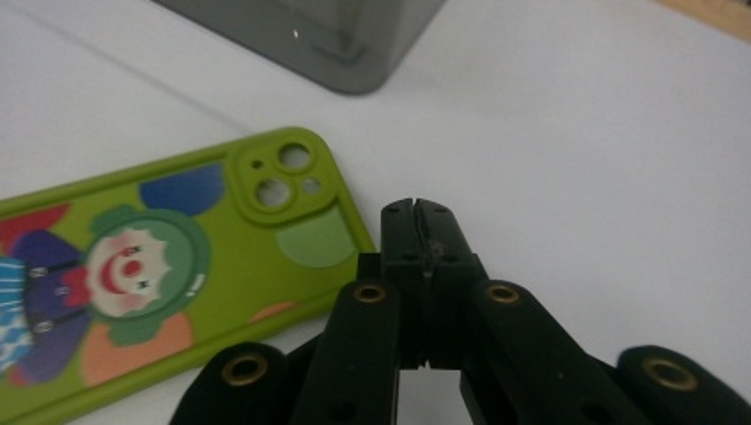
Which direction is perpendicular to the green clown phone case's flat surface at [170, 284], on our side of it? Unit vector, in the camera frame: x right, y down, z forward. [0.15, -0.41, -0.90]
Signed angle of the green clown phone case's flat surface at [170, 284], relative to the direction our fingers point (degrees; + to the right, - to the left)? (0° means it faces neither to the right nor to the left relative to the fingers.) 11
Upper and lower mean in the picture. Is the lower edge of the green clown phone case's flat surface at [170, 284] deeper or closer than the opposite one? closer
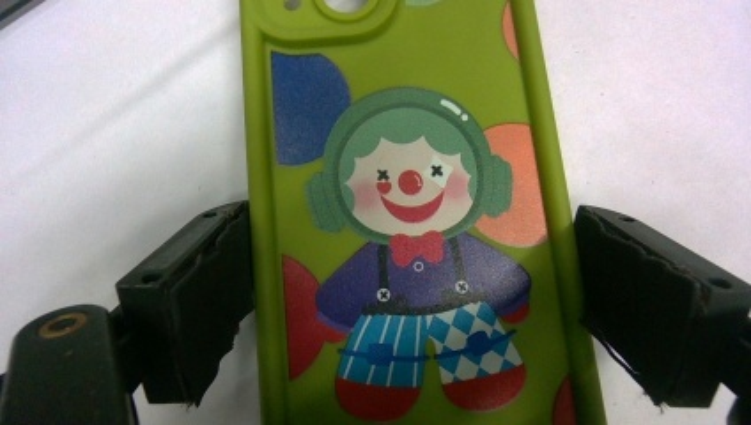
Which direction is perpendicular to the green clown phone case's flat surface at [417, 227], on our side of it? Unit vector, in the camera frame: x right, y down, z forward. [0.01, -0.15, -0.99]
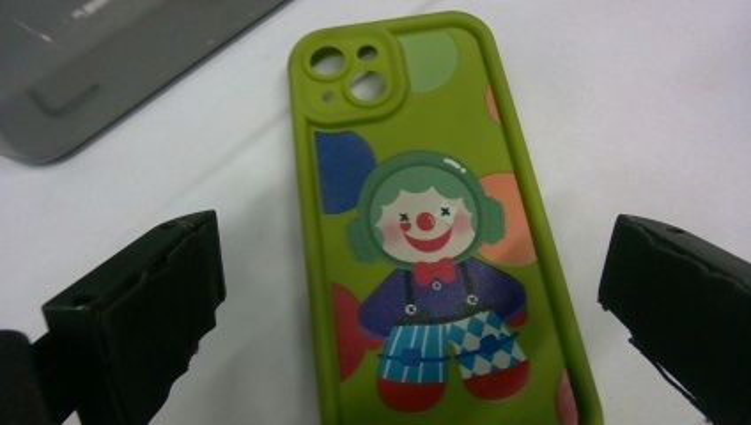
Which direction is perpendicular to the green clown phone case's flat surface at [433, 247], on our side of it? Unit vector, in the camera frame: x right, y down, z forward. [-0.04, -0.29, -0.95]
